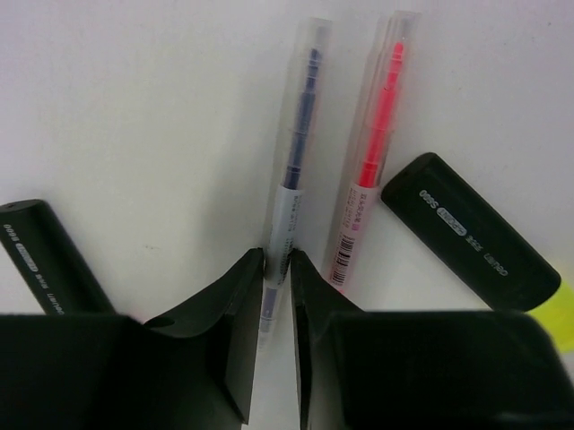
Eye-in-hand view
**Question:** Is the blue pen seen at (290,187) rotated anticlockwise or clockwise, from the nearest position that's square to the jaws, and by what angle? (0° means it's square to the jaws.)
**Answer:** Clockwise by 11 degrees.

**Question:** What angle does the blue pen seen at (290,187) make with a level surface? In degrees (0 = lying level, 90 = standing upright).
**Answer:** 5 degrees.

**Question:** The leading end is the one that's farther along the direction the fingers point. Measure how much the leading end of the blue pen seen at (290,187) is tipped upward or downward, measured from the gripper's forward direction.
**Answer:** Up by 67 degrees.

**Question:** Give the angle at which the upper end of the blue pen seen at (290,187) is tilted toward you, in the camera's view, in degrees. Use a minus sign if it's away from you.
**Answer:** 27

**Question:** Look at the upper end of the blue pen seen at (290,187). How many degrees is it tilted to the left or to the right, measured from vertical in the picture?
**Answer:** Right by 10 degrees.

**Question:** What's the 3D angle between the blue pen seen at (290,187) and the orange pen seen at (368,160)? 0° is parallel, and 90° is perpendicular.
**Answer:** 2 degrees.

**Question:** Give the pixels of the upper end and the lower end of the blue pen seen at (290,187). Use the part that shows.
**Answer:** (321,19) and (262,345)

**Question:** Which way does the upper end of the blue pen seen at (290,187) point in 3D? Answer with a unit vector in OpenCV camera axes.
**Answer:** x=0.16, y=-0.88, z=-0.44

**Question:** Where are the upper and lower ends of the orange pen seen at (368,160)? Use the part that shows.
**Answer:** (404,11) and (337,289)

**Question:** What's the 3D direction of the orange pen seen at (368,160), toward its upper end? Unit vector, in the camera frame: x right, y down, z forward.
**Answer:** x=0.14, y=-0.90, z=-0.42

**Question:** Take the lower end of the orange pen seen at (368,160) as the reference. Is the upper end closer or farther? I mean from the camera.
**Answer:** Closer.

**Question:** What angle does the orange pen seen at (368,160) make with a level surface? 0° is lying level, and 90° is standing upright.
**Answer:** 6 degrees.

